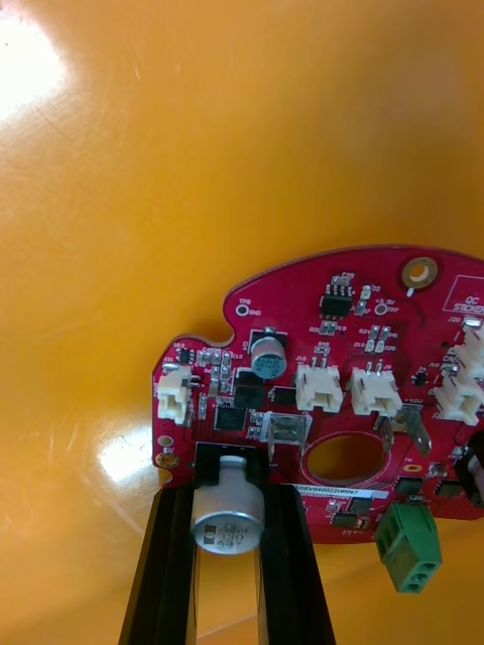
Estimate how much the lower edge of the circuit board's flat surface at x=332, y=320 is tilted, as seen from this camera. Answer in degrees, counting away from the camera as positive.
30
